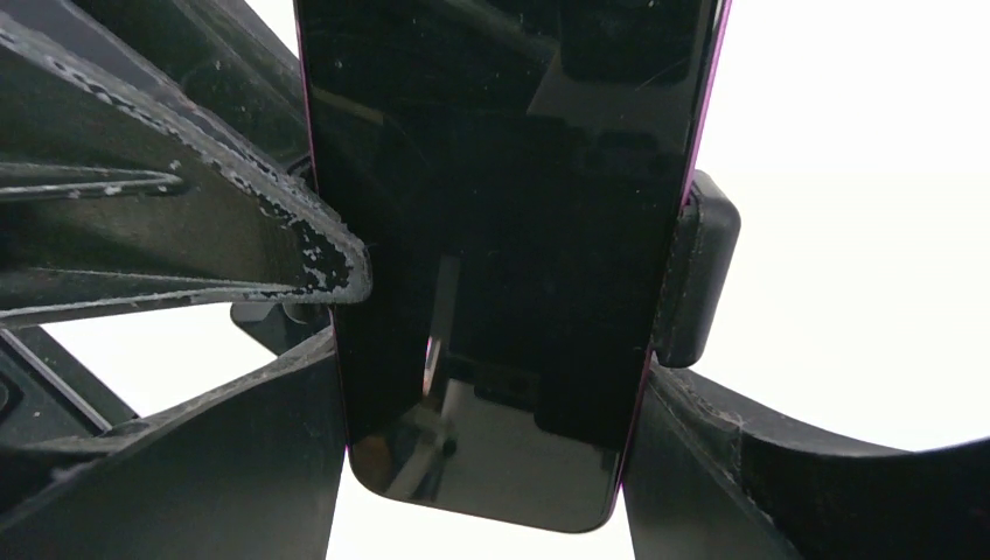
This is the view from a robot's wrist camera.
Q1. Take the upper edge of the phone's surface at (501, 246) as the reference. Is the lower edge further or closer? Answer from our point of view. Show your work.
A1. Normal (right, down, forward): x=-0.14, y=0.43, z=-0.89
Result: Further.

